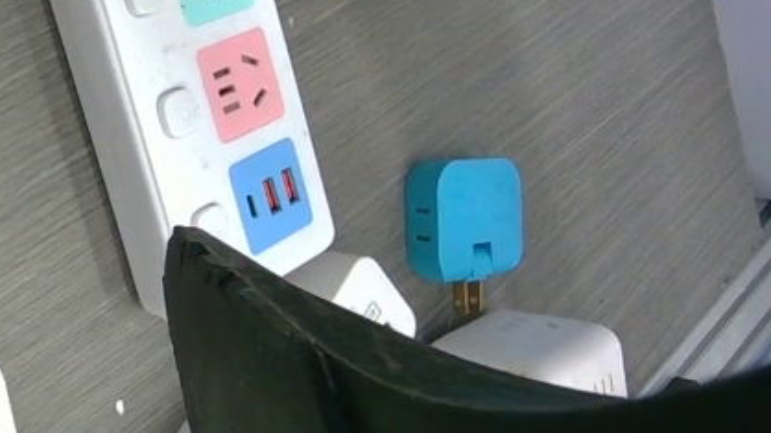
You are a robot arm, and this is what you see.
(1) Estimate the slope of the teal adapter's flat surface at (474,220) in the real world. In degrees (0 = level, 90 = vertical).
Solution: 3 degrees
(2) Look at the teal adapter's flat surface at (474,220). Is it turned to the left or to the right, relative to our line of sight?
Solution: to the right
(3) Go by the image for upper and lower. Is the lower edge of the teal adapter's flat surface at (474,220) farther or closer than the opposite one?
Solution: farther
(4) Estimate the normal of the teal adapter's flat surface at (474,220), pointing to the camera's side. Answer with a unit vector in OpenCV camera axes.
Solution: x=0.79, y=0.09, z=-0.60
